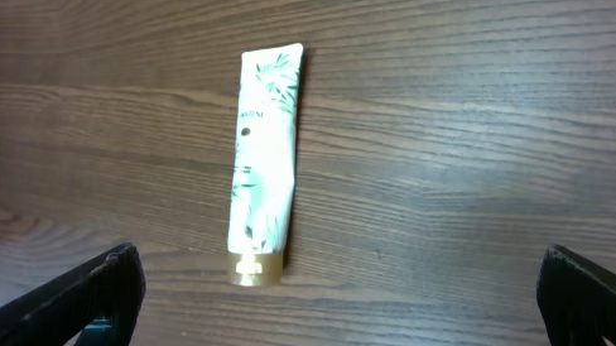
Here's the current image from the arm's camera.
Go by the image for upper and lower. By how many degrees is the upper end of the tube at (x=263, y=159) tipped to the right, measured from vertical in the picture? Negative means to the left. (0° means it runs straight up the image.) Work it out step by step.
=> Ends: upper (x=269, y=40); lower (x=257, y=286)
Result: 3
